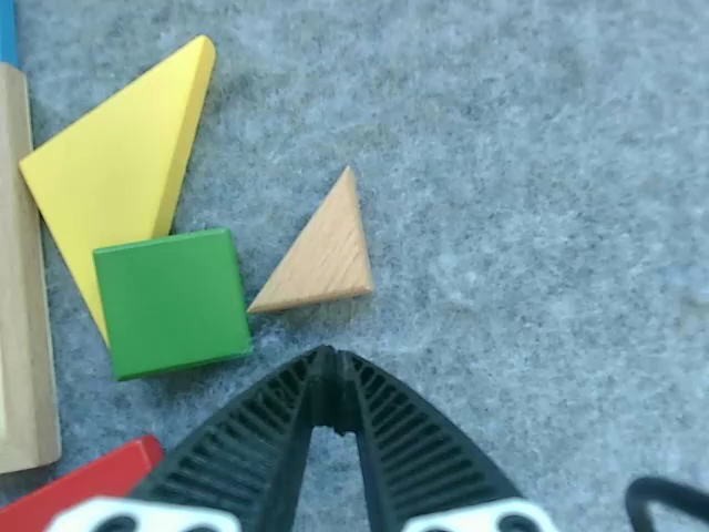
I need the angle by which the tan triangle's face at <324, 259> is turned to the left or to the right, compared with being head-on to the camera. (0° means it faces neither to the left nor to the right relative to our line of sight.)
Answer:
13 degrees left
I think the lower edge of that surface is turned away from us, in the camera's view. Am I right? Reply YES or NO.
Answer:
NO
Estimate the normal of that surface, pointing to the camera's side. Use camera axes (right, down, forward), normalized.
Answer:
[-0.17, -0.14, -0.98]
